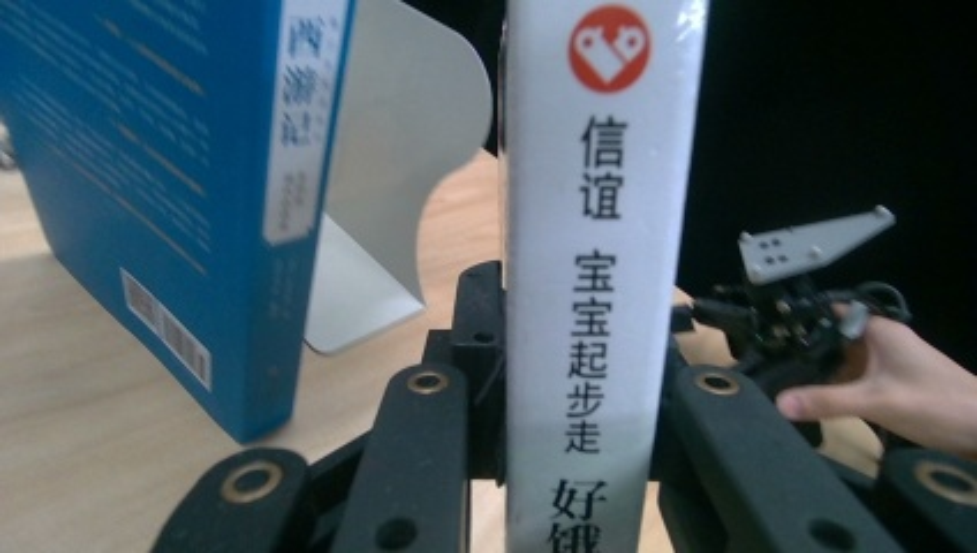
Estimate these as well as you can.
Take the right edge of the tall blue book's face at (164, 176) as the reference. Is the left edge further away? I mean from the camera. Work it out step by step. Normal (right, down, forward): x=-0.52, y=0.38, z=-0.76
Result: yes
